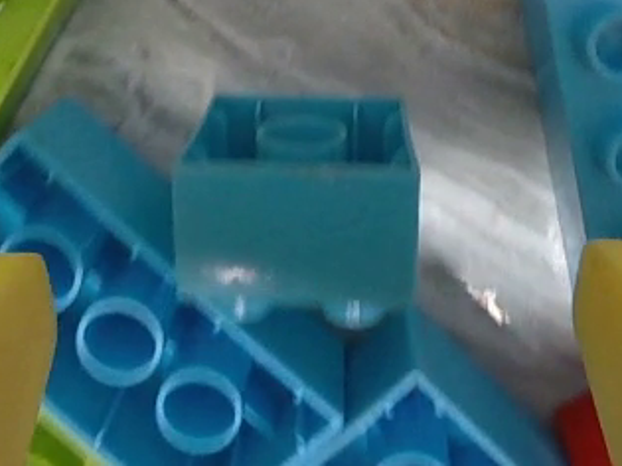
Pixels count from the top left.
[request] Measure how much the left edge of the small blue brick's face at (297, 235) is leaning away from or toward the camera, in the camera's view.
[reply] Away by 4 degrees
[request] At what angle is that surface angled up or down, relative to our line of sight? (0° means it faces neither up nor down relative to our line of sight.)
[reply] Down by 26 degrees
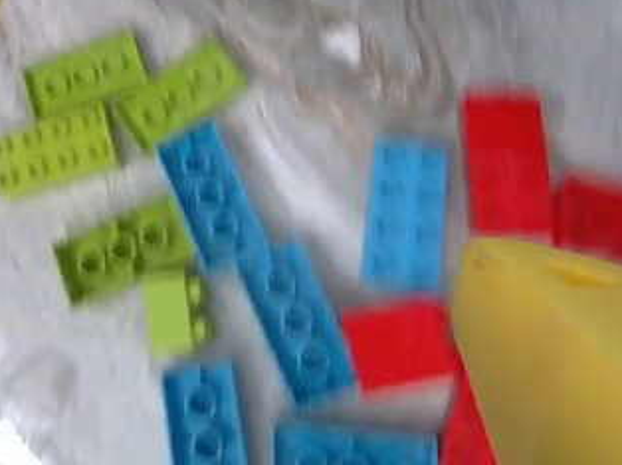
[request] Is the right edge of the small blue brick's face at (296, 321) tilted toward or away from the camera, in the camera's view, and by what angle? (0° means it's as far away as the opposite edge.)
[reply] Toward by 4 degrees
